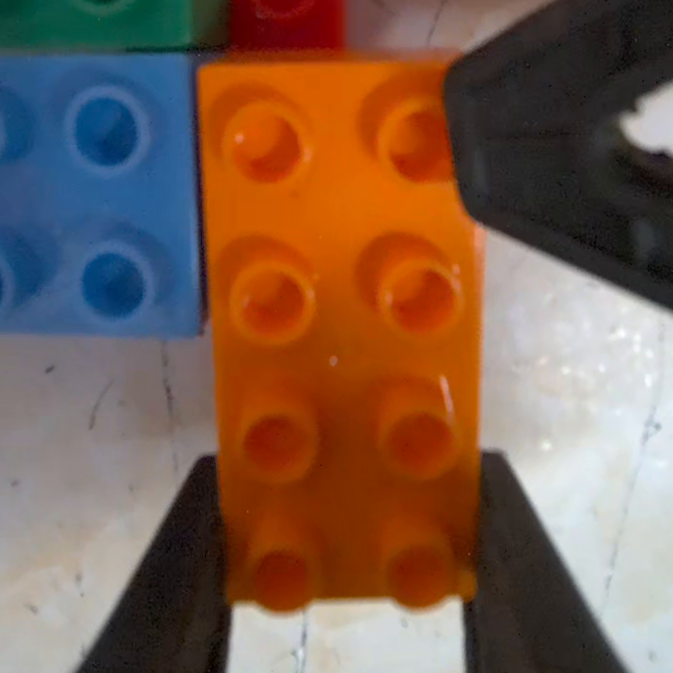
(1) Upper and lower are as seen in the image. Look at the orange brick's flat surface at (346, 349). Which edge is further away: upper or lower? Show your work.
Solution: Normal (right, down, forward): x=0.00, y=0.47, z=-0.88
Result: lower
